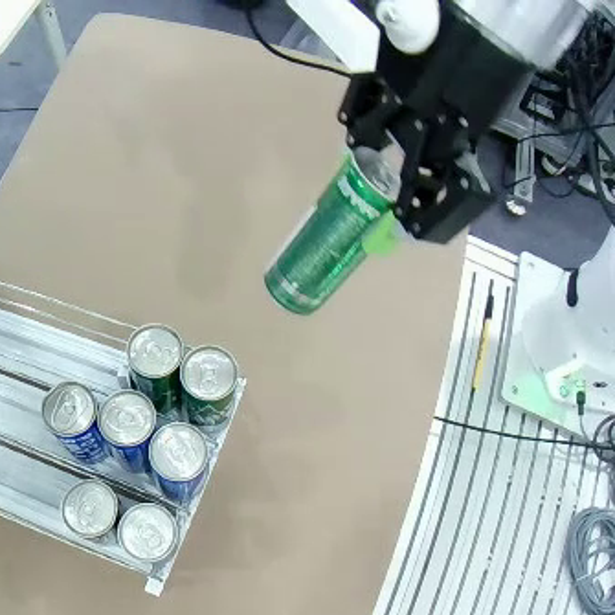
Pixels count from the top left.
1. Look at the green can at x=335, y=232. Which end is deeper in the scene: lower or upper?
lower
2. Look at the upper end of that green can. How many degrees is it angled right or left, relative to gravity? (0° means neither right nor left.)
13° right
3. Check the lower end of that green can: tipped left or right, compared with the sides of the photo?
left
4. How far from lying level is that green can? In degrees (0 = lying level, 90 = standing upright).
64°
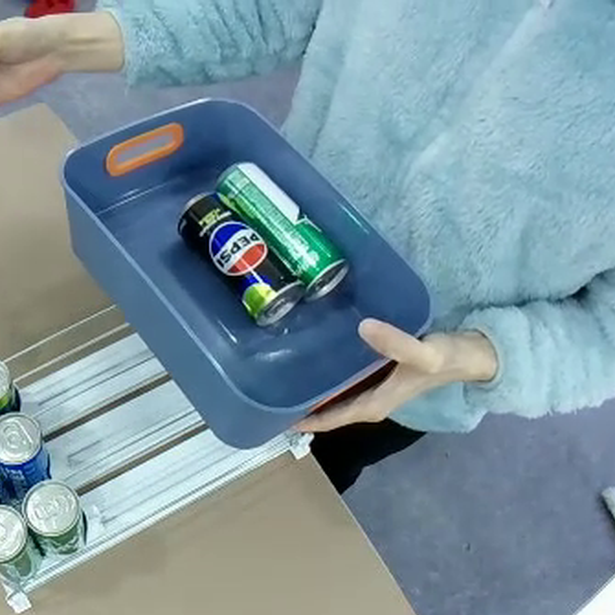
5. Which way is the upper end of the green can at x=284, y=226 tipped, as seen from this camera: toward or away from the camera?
away
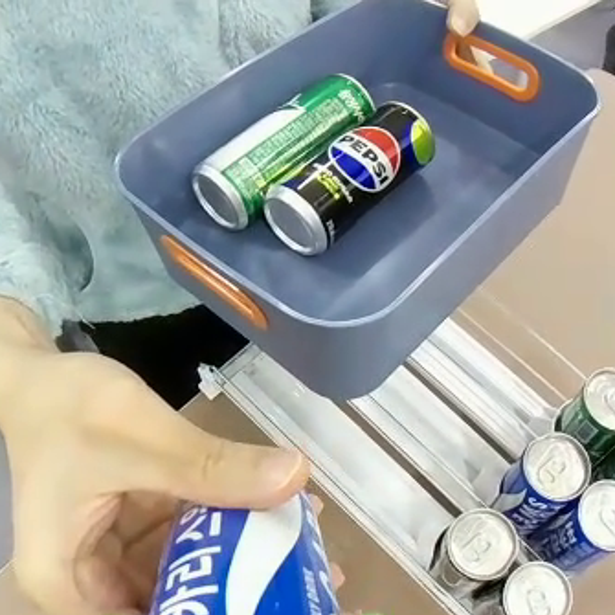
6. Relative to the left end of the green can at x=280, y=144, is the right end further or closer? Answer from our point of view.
further
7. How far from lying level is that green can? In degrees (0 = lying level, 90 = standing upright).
1°
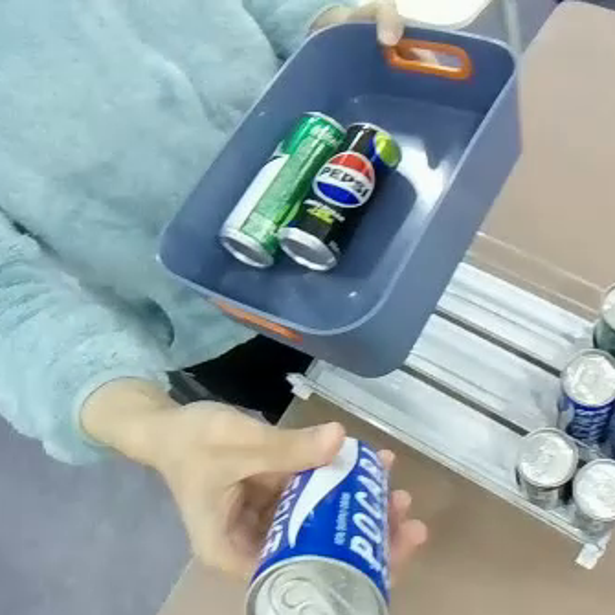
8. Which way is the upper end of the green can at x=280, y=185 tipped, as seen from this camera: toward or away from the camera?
away
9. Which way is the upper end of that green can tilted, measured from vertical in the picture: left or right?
right
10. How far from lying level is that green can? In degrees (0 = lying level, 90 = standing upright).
4°
